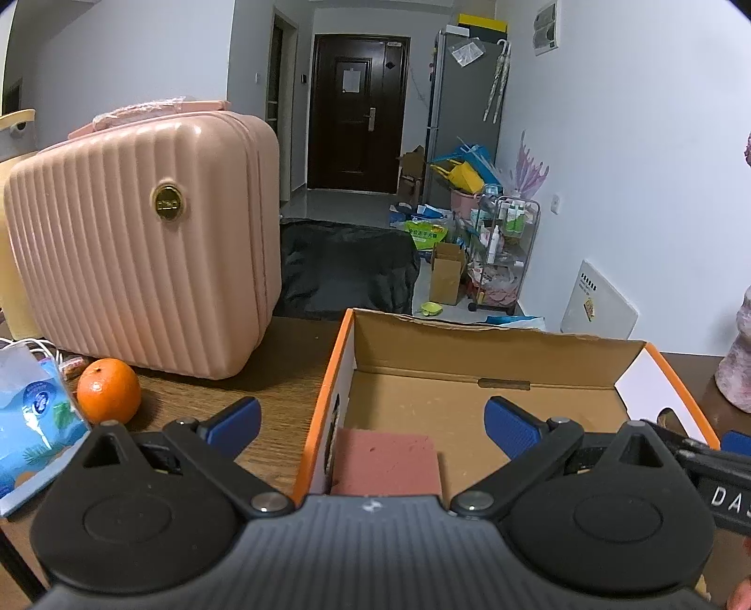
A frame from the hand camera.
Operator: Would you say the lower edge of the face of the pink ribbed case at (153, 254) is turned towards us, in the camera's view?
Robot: no
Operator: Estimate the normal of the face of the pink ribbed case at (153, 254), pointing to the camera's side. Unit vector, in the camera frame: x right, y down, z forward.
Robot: x=-0.02, y=0.50, z=-0.87
